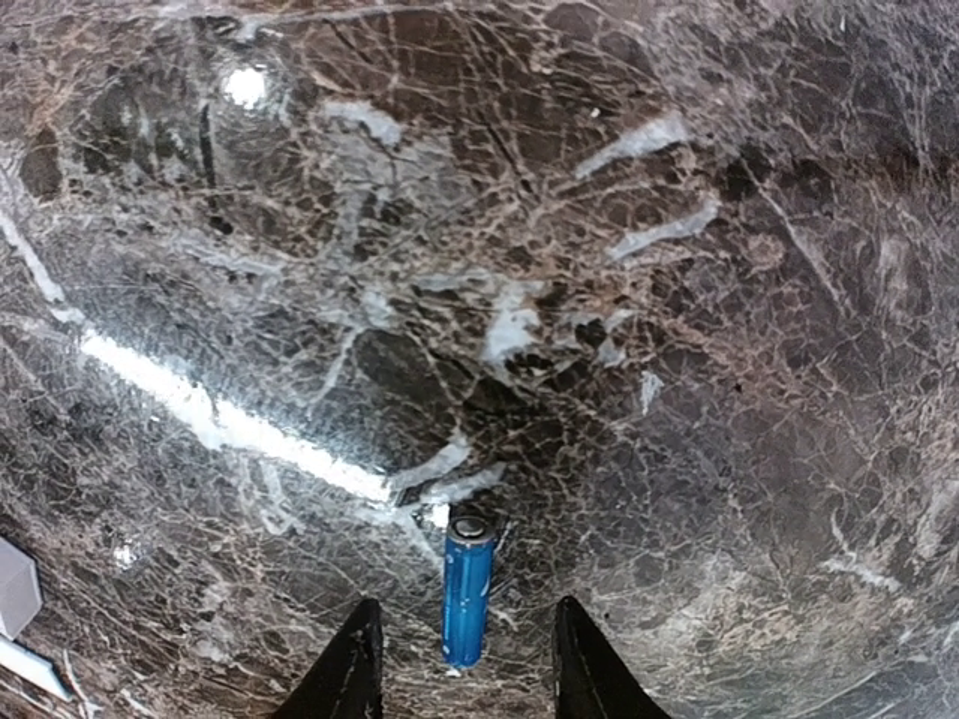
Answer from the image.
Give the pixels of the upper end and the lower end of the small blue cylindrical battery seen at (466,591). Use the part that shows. (474,516) and (458,667)
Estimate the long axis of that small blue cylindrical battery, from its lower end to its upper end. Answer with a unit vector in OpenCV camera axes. x=0.08, y=-0.96, z=-0.28
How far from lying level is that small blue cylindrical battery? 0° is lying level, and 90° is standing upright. 2°
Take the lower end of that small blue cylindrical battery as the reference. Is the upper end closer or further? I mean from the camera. Closer
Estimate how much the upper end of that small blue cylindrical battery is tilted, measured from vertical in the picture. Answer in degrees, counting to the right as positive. 6
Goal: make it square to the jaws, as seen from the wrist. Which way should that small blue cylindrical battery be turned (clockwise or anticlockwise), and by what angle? Turn it 5° anticlockwise
